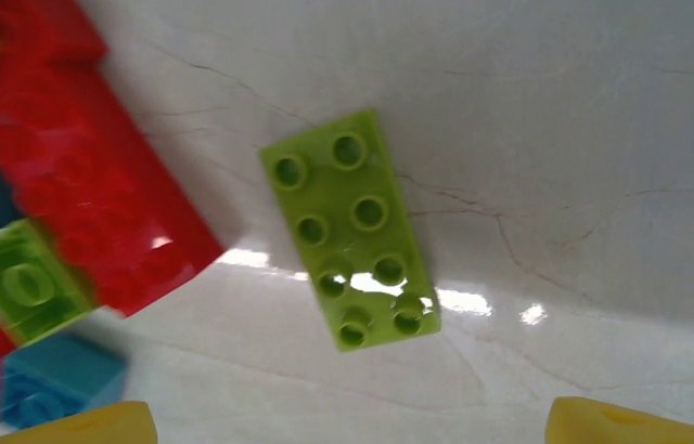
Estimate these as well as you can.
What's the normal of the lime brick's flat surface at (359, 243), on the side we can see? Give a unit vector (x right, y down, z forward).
(-0.15, 0.26, -0.95)

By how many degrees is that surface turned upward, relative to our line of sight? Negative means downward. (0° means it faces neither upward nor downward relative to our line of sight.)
-18

